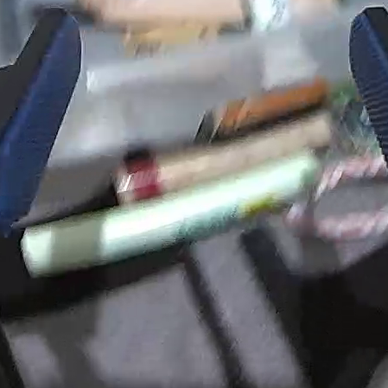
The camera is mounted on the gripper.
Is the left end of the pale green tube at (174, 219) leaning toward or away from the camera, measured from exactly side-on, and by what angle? toward by 4 degrees
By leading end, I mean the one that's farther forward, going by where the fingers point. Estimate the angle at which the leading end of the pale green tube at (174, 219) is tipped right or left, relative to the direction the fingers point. right by 70 degrees
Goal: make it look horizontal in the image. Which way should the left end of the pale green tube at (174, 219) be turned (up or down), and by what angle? turn it up by 16 degrees
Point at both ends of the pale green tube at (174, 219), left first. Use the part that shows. (22, 254) and (322, 166)
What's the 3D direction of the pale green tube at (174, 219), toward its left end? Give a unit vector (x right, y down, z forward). x=-0.94, y=0.32, z=-0.11
